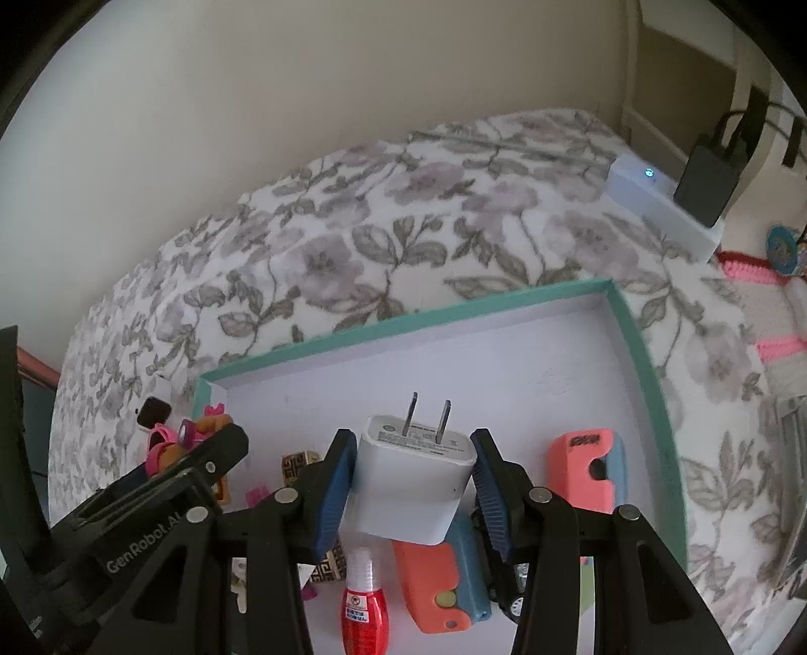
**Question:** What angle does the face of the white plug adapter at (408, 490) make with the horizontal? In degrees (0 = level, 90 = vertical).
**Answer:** 38°.

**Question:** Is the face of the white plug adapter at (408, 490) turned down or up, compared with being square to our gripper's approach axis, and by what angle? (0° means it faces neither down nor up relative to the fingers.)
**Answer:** Up by 1°.

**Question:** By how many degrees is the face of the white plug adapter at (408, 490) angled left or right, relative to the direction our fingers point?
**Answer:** Left by 3°.

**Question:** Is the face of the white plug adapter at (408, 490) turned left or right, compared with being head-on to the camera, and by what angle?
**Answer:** Left by 4°.

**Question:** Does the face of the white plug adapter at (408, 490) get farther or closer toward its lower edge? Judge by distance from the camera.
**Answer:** Farther.

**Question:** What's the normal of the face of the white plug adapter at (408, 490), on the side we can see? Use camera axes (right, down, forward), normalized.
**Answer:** x=-0.07, y=0.16, z=-0.98

